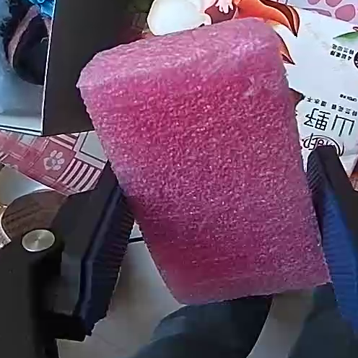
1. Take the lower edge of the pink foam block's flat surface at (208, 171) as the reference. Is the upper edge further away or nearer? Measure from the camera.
nearer
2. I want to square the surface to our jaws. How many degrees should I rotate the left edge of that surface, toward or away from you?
turn it toward me by 1 degree
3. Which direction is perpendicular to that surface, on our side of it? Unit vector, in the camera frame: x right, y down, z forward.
(-0.11, 0.52, -0.85)
